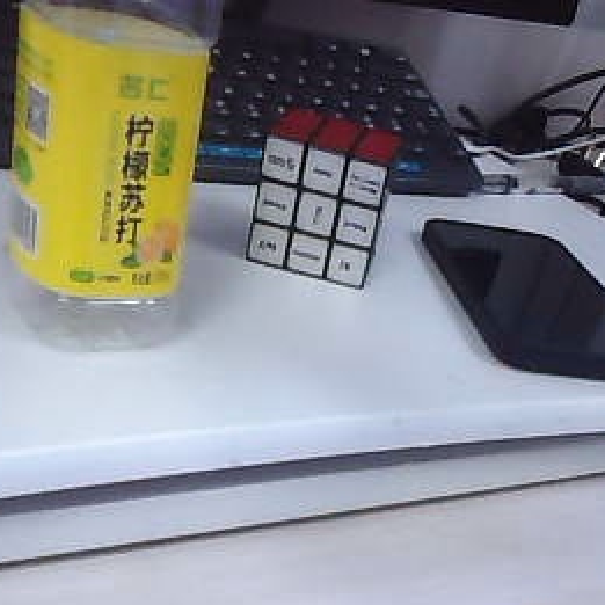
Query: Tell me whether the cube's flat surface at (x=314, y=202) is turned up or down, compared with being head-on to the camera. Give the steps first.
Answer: Normal (right, down, forward): [-0.18, 0.36, -0.92]
Result: down
